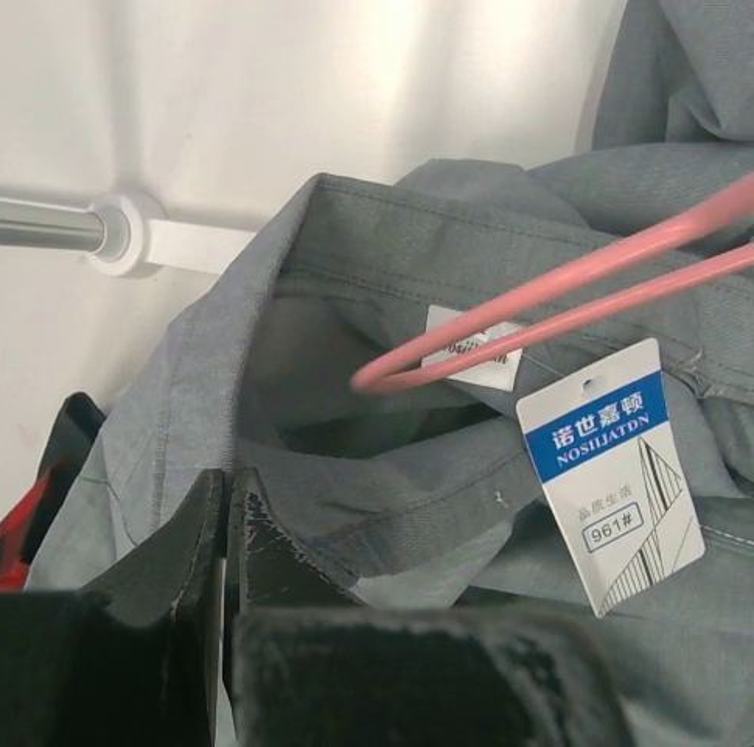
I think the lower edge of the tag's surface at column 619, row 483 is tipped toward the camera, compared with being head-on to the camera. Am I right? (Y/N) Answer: N
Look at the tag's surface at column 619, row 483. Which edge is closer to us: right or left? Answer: the left edge
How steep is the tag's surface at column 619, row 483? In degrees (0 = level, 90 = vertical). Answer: 36°
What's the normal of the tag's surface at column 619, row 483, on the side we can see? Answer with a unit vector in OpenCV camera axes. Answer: [0.29, 0.24, -0.93]
